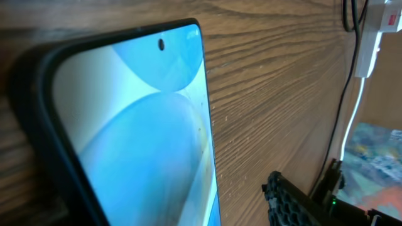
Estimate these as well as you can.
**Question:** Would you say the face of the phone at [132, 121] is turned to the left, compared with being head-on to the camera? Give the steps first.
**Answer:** Normal (right, down, forward): x=0.79, y=0.16, z=-0.59
Result: no

